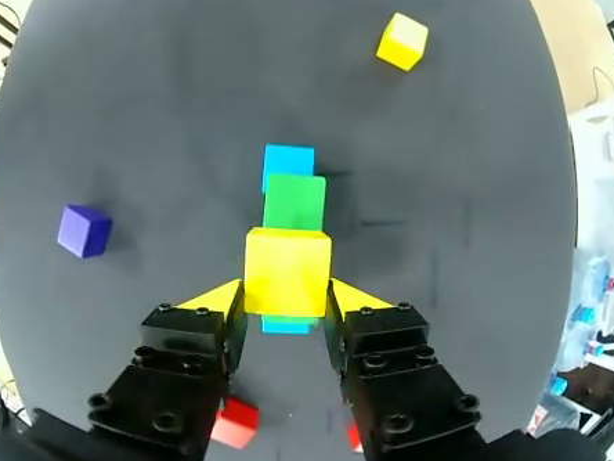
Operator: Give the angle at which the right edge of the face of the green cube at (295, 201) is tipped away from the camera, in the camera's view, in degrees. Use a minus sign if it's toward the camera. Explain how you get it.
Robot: Normal (right, down, forward): [0.09, 0.09, -0.99]
Result: 3
